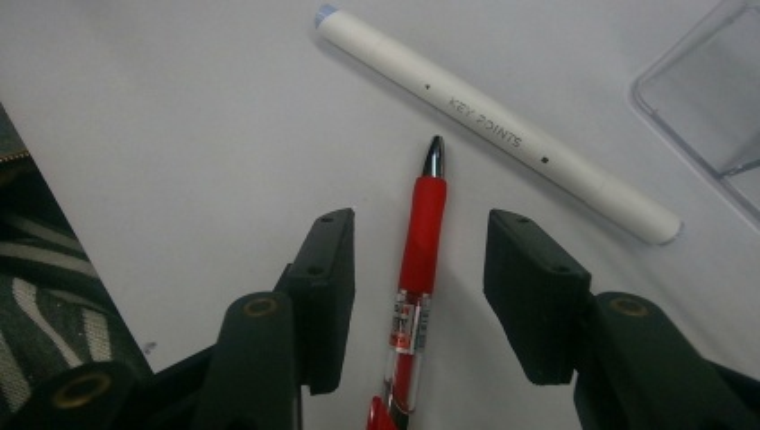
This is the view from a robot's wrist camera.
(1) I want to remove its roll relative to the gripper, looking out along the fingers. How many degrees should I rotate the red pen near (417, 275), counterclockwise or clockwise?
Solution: Turn it 10° counterclockwise.
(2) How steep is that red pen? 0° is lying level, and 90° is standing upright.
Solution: 1°.
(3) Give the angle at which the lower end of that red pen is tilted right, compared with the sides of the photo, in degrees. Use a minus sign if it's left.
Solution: -9
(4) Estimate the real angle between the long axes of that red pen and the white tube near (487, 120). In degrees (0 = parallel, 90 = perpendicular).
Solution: 64°.
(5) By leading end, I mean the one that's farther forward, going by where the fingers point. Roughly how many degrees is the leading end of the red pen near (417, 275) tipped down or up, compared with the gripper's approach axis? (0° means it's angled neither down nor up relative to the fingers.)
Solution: 63° up.
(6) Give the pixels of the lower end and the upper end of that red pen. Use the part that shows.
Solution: (394, 428) and (438, 136)
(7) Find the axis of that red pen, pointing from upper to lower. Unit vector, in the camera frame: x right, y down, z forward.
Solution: [-0.17, 0.97, -0.15]
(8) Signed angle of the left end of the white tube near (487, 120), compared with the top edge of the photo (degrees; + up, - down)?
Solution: 32
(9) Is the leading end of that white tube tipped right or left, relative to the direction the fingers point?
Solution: Left.
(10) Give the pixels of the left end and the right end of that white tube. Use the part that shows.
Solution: (317, 15) and (675, 236)
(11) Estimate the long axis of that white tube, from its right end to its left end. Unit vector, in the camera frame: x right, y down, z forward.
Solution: [-0.81, -0.57, 0.16]
